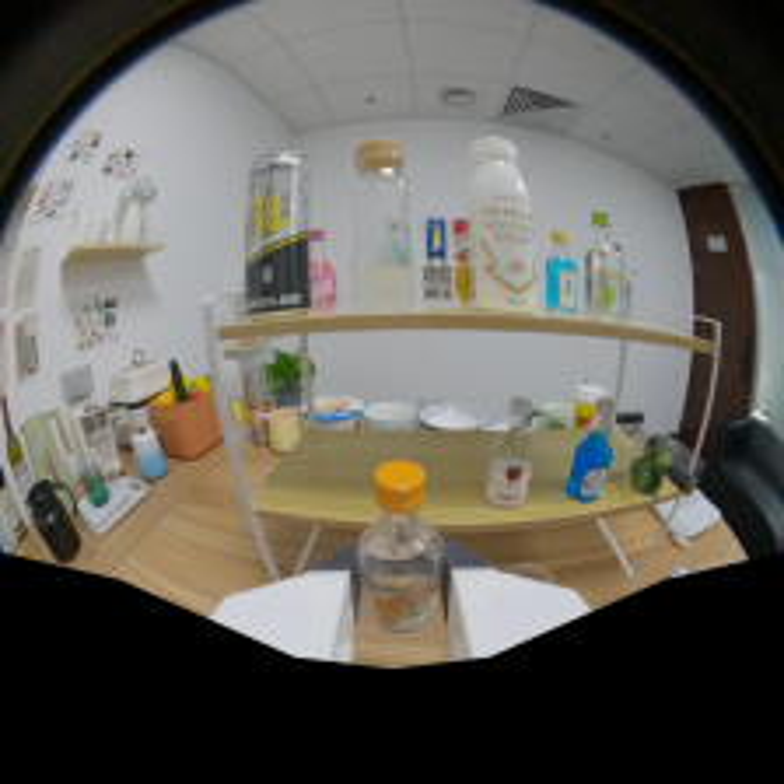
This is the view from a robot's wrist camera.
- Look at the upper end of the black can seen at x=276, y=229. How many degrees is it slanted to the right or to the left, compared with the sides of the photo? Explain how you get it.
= Ends: upper x=280, y=153; lower x=279, y=309
Result: right by 1 degree
